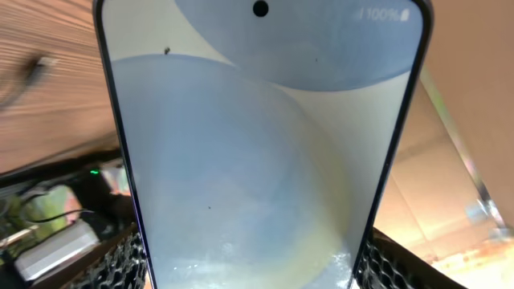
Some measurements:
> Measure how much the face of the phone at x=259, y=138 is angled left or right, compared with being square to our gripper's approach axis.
Left by 2°
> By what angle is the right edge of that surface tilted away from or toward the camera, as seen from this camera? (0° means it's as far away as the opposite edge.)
Toward the camera by 2°
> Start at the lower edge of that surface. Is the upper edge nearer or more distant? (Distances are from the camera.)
Nearer
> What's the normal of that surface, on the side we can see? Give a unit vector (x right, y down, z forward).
[-0.03, 0.40, -0.91]
